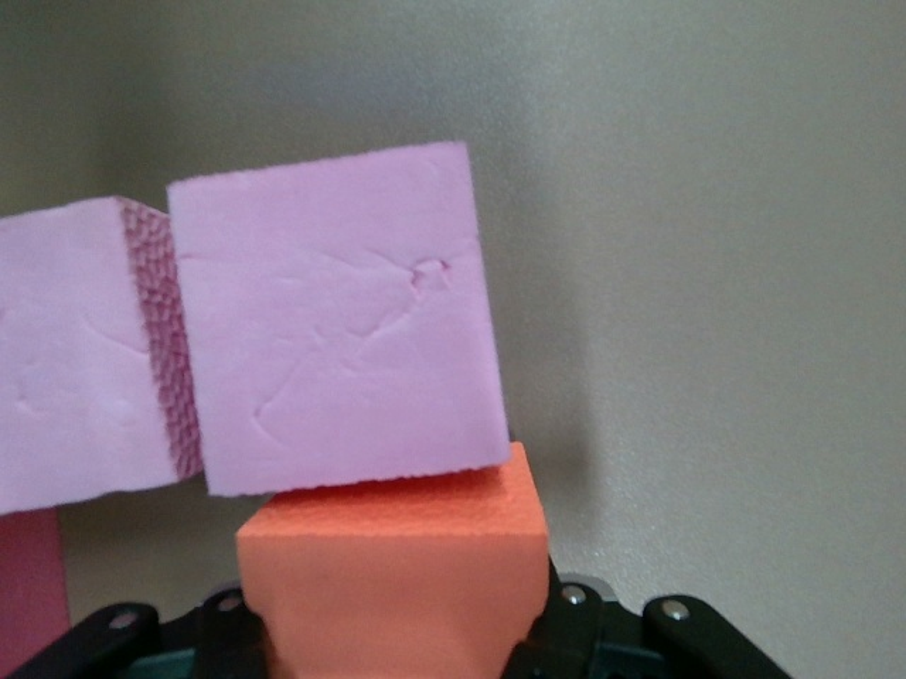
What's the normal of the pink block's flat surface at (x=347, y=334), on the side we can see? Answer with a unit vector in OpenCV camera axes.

x=-0.07, y=-0.01, z=-1.00

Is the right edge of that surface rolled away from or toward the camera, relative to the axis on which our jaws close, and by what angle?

Toward by 4 degrees.

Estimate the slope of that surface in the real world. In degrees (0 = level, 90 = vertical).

2 degrees.

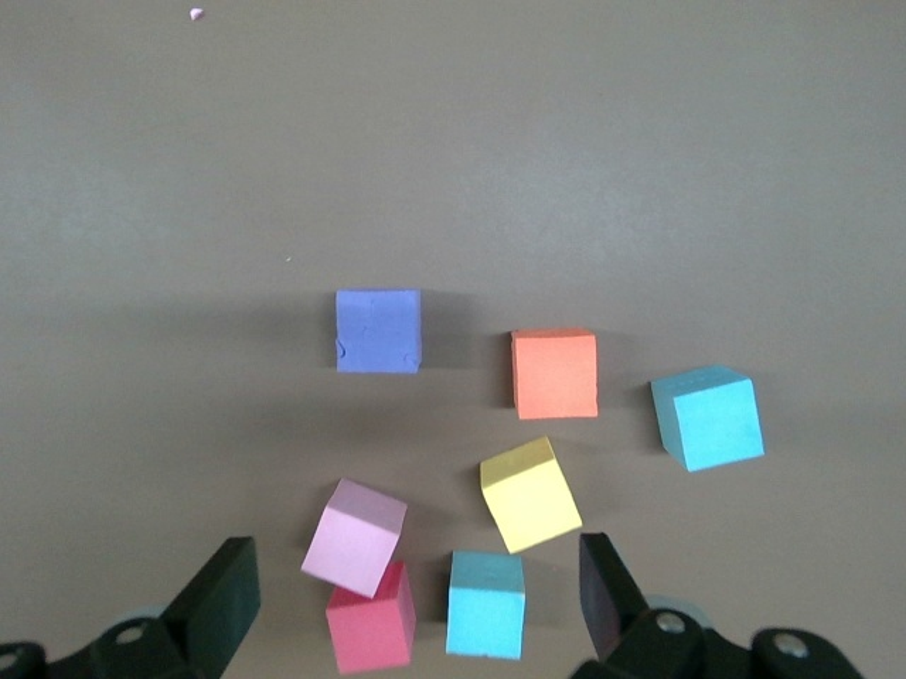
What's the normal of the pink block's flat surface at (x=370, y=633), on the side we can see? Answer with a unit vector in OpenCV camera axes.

x=-0.02, y=0.13, z=-0.99

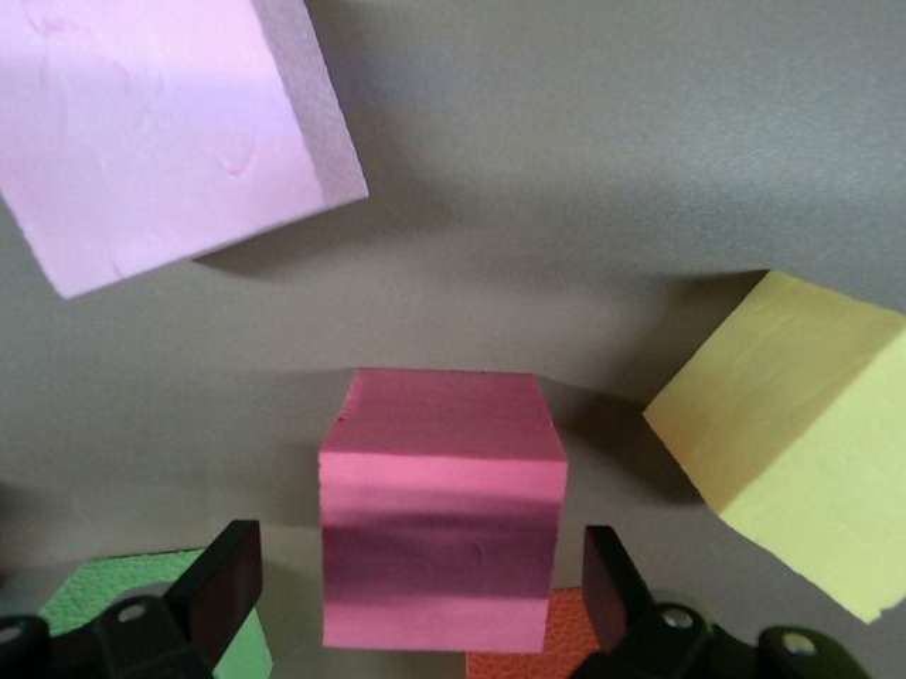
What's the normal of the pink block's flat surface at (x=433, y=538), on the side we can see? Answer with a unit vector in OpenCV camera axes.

x=0.01, y=0.28, z=-0.96

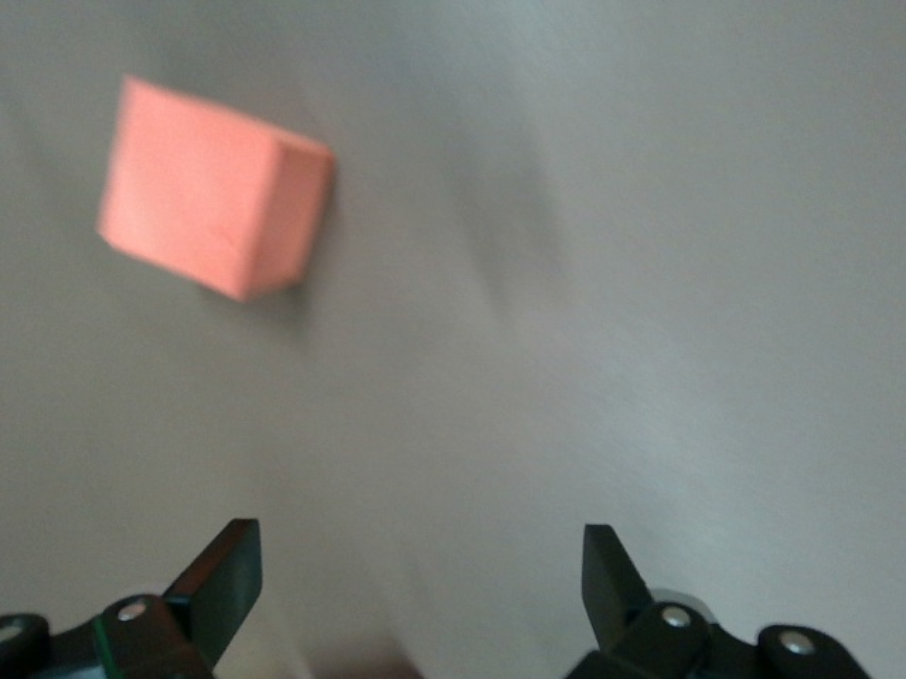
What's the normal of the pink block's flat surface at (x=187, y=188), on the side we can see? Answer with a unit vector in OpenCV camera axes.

x=-0.12, y=0.22, z=-0.97

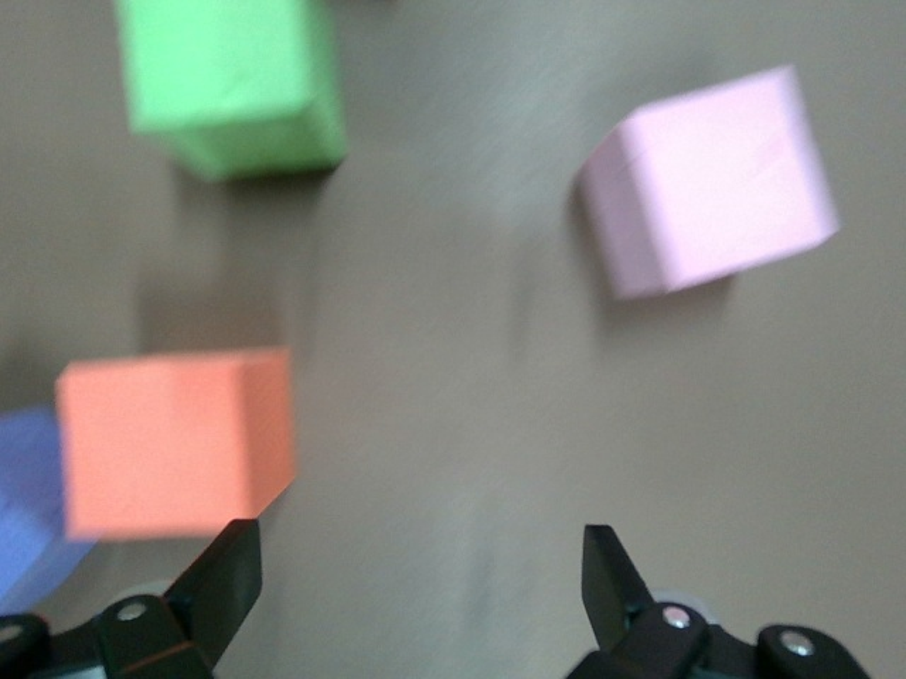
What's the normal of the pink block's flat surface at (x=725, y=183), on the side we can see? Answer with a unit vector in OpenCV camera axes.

x=0.03, y=0.01, z=-1.00

